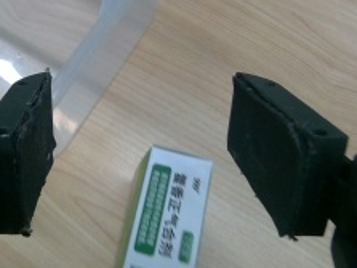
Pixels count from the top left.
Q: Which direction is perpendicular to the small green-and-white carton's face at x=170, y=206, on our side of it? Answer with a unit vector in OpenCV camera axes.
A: [0.18, -0.29, -0.94]
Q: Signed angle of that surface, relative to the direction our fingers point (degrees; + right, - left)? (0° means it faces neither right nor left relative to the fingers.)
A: 0
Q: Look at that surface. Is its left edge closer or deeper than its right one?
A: closer
